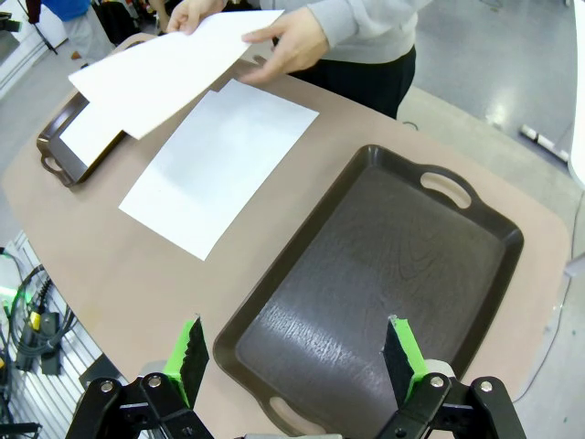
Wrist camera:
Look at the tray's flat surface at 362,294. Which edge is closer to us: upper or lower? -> lower
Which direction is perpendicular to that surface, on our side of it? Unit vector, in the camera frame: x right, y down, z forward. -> [-0.13, -0.41, -0.90]
